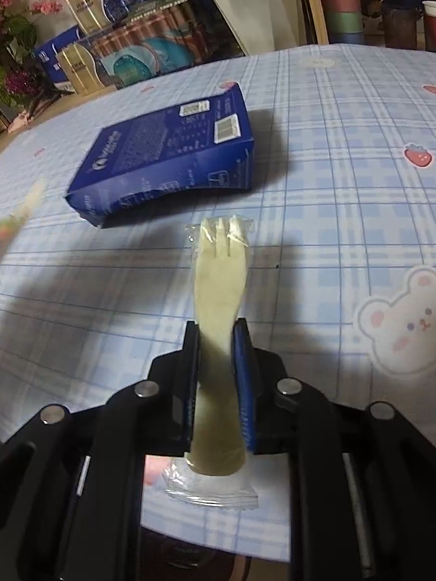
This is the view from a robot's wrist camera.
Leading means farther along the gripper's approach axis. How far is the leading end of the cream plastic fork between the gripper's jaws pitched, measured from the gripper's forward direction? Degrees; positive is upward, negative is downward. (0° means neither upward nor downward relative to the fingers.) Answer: 44
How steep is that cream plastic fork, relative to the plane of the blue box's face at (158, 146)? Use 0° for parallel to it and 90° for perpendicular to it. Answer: 8°.
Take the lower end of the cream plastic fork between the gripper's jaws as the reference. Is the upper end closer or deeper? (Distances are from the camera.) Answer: Deeper.
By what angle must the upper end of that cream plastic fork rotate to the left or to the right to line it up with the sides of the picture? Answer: Turn it 1° to the left.
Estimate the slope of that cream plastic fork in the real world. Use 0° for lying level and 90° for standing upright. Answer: 6°.
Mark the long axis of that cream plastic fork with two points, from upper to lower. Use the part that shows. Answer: (222, 216) and (215, 475)
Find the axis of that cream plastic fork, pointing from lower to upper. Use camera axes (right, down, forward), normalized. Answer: [0.02, -0.91, 0.42]
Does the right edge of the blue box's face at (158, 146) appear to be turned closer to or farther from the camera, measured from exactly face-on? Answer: Closer to the camera.
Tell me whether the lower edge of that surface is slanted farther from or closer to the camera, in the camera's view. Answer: Closer to the camera.
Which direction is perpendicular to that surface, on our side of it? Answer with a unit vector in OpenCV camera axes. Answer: [-0.25, -0.53, -0.81]
